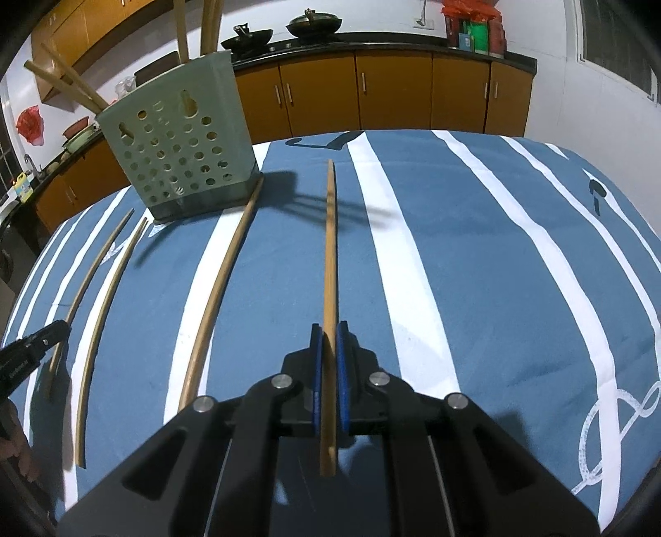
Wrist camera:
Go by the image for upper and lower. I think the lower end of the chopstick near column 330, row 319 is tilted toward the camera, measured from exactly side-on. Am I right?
yes
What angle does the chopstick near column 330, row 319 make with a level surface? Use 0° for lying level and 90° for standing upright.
1°
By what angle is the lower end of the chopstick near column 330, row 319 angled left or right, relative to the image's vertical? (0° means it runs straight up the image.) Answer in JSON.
{"direction": "none", "degrees": 0}
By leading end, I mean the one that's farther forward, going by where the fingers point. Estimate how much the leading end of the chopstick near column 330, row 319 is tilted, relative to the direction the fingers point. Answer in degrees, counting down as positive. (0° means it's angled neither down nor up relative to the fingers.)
-34
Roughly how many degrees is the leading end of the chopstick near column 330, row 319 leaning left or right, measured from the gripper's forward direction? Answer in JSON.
{"direction": "right", "degrees": 1}
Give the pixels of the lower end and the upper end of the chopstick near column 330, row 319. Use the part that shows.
column 329, row 476 and column 331, row 160
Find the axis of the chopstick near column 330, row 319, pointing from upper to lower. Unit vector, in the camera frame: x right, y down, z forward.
(-0.01, 0.75, -0.66)
